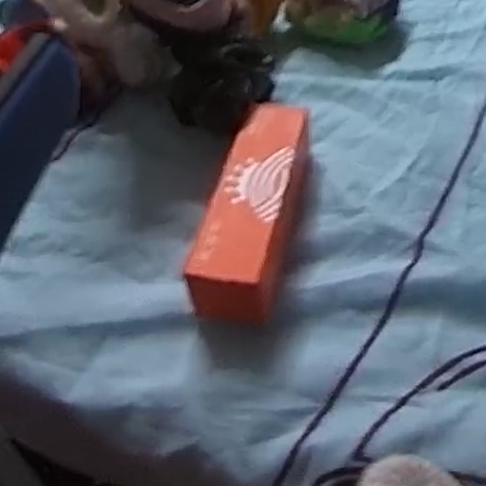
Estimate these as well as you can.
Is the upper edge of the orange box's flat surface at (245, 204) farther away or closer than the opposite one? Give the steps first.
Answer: Normal (right, down, forward): [-0.10, -0.65, -0.75]
Result: farther away
